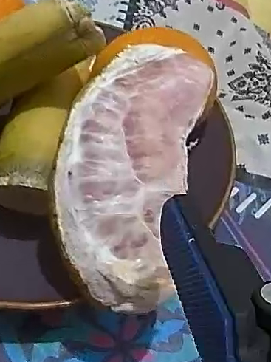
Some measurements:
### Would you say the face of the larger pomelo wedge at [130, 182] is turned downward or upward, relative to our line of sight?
upward

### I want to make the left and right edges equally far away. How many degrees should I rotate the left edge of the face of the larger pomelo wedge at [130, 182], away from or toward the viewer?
turn it away from the viewer by 10 degrees

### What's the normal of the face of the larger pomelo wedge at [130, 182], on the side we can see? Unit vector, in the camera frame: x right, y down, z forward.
[0.17, -0.42, -0.89]

